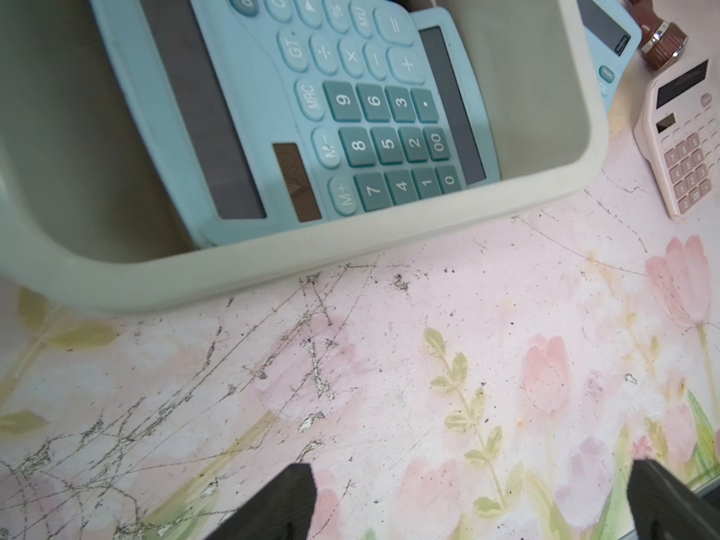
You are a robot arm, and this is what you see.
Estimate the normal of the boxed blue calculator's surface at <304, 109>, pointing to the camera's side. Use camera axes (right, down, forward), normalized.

[0.38, -0.20, -0.90]

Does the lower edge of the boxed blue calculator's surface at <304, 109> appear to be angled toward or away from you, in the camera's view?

toward me

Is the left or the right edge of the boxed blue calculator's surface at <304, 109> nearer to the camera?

the left edge

